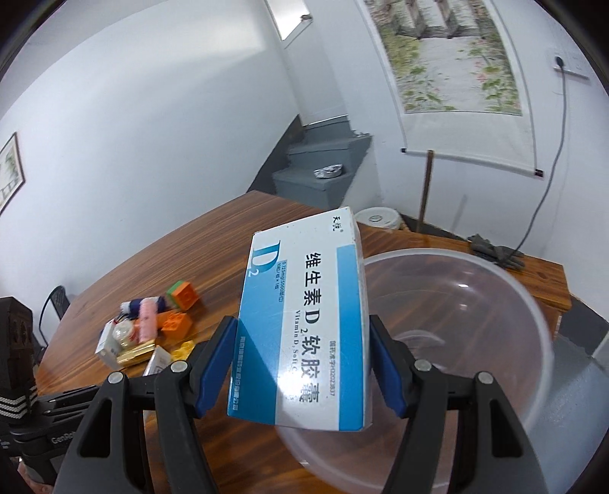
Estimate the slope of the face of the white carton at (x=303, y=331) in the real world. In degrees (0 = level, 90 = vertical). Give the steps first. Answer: Normal (right, down, forward): (-0.38, -0.58, -0.72)
Up: (-0.29, -0.83, -0.47)
Result: 21°
